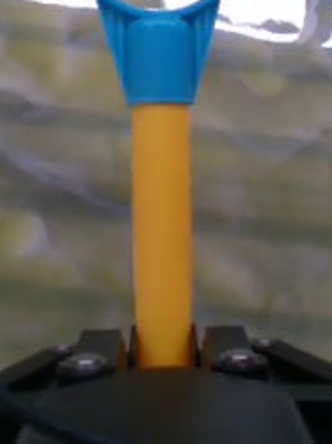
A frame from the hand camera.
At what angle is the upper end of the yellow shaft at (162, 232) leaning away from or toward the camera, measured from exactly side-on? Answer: 3° toward the camera.
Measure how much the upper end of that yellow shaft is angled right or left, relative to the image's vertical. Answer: 1° left.
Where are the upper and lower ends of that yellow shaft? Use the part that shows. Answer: (160, 105) and (164, 366)
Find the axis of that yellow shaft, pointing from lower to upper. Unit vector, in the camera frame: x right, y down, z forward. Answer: [-0.02, -1.00, -0.04]
